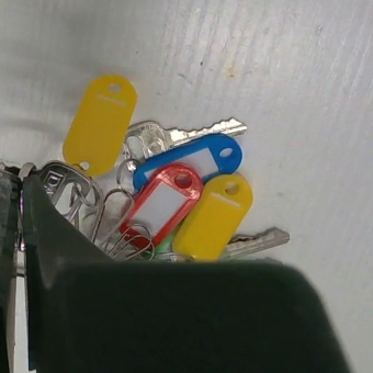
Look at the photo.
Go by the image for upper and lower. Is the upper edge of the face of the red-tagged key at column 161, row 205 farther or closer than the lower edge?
closer

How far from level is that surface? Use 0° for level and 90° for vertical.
4 degrees

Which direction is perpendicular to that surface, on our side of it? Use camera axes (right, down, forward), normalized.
(0.03, 0.43, -0.90)

